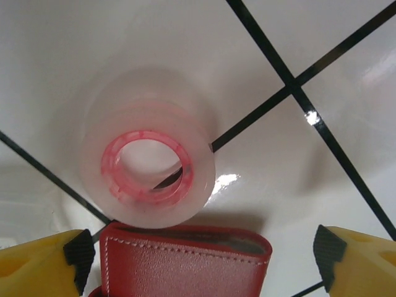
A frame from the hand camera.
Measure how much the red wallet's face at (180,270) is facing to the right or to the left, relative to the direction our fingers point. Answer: 2 degrees to the left
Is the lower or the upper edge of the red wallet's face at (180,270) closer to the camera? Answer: The upper edge
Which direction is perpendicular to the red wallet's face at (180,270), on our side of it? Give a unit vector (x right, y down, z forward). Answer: (-0.05, 0.33, -0.94)
